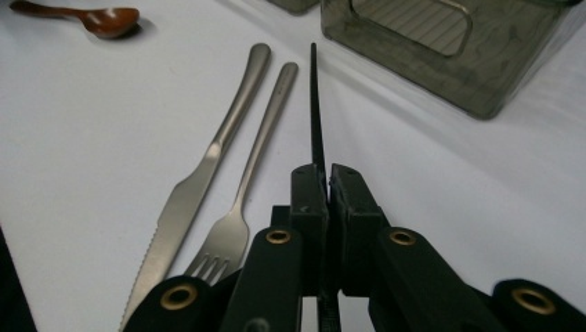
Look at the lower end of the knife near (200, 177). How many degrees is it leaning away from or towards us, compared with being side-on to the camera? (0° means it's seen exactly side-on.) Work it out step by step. Ends: lower (119, 329); upper (270, 47)
Axis, upper to lower (right, down, forward): [-0.31, 0.82, -0.47]
Result: towards by 24°
